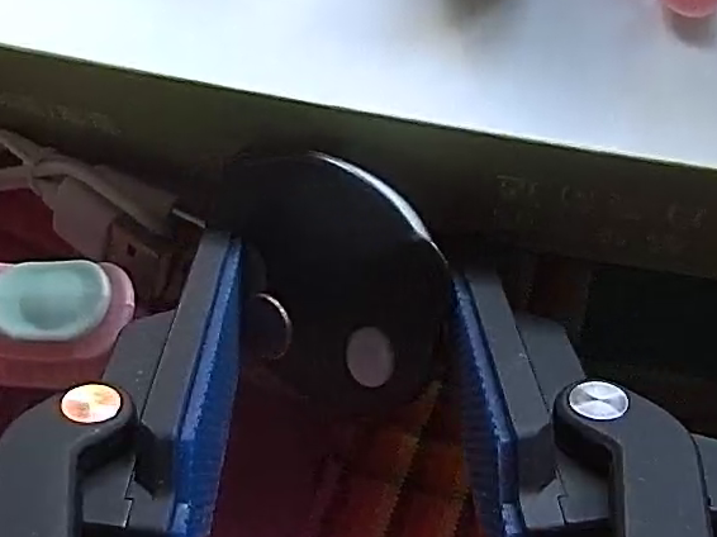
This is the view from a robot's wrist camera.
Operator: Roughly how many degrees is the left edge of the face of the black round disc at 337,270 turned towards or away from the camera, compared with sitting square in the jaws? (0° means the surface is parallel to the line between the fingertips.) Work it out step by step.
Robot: Normal (right, down, forward): (-0.41, 0.20, -0.89)
Line between the fingertips: (1.00, 0.00, 0.03)
Result: 26 degrees away
